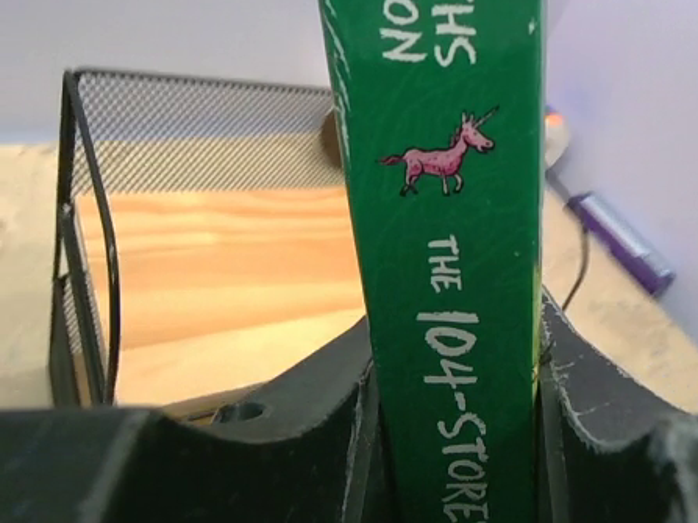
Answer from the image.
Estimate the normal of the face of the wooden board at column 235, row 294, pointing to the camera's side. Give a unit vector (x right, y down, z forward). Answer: (0.27, -0.68, -0.68)
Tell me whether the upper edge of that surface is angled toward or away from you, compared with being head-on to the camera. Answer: Away.
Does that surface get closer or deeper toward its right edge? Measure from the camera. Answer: Deeper.
